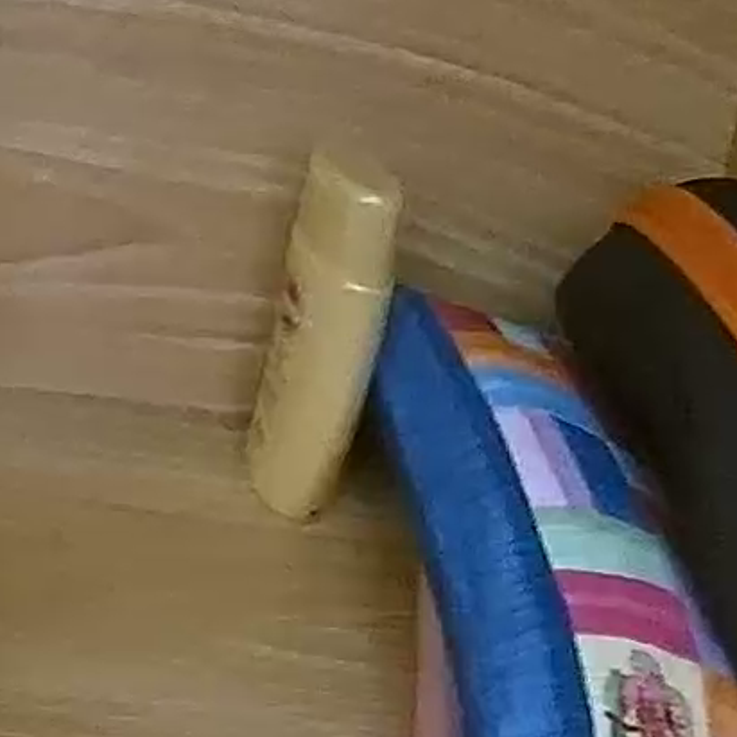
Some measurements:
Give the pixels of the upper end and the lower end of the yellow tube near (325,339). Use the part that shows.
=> (359,159) and (279,516)
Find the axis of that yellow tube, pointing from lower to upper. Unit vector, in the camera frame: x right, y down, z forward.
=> [0.27, -0.85, -0.45]
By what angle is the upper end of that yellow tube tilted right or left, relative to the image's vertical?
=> 13 deg right
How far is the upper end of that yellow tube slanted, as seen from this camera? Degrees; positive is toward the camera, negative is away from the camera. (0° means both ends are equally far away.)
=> 27
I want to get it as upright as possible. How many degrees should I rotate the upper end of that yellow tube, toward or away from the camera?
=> turn it 1 deg away from the camera
